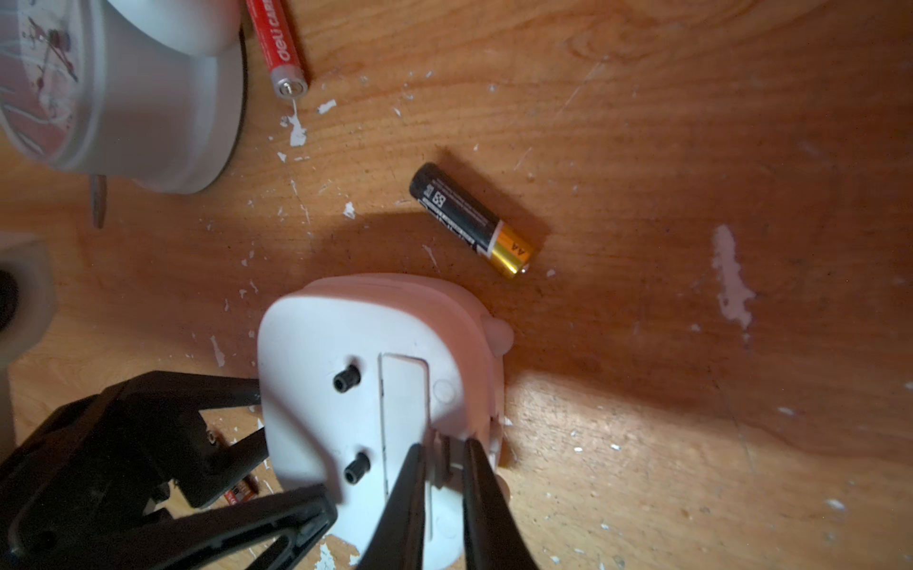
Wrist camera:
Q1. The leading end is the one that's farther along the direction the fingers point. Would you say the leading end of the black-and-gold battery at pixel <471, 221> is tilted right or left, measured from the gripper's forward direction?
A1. Left

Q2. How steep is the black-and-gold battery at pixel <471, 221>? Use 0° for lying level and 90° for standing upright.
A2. 1 deg

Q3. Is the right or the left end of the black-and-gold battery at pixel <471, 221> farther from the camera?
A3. Left

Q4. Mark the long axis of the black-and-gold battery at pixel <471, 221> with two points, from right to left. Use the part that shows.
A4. <527, 269> and <415, 173>

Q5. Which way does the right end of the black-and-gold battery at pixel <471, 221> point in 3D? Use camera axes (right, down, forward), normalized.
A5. x=0.75, y=0.64, z=-0.17

